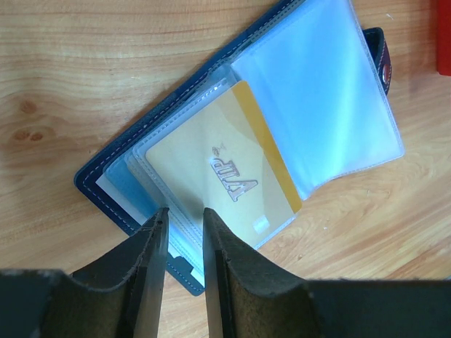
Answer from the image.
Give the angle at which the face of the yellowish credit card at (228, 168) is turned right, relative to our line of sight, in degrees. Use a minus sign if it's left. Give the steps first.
Normal (right, down, forward): [0.45, 0.38, -0.81]
Result: 29

